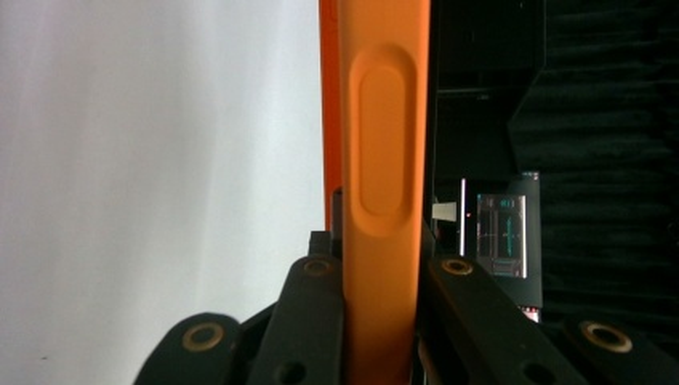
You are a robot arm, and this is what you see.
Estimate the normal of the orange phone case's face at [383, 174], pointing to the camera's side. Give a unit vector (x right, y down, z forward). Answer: [-0.04, 0.29, -0.96]
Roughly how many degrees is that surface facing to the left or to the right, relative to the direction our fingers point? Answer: 3° to the left
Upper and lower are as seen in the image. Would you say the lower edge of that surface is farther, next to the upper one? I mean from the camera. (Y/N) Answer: Y
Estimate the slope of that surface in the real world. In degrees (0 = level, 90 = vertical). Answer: 77°
